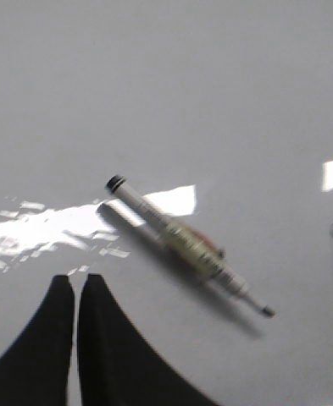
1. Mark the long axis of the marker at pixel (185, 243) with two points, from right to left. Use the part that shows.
(272, 316) and (110, 179)
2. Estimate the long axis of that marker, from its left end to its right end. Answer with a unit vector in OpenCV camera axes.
[0.76, 0.64, -0.07]
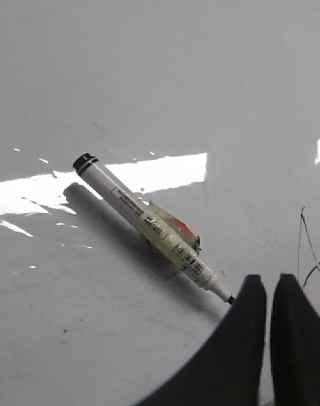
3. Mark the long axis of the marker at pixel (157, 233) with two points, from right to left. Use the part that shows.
(232, 303) and (78, 158)
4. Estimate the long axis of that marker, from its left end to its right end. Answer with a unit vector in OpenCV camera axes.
[0.71, 0.70, -0.07]
